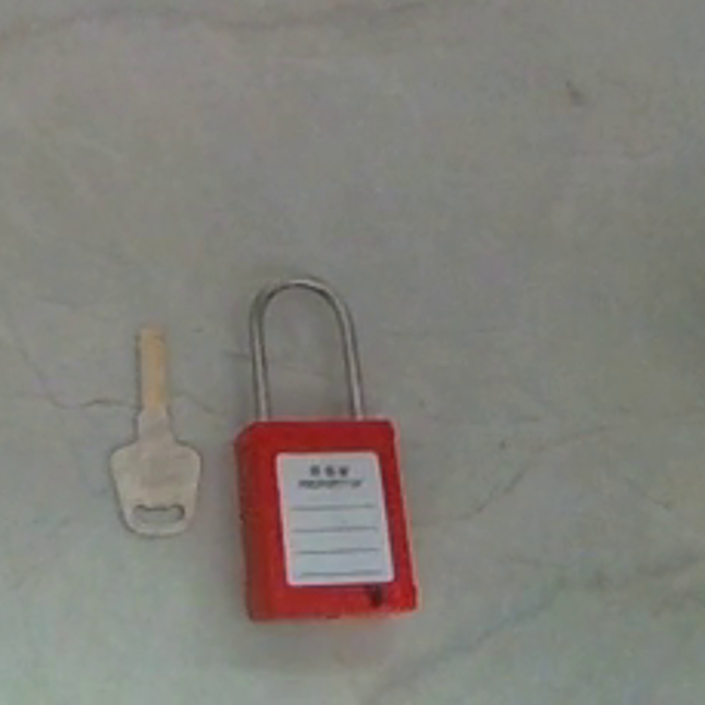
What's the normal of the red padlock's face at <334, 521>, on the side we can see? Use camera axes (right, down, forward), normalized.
x=0.32, y=-0.25, z=-0.91
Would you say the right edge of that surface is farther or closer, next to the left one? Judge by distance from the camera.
farther
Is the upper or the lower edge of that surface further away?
upper
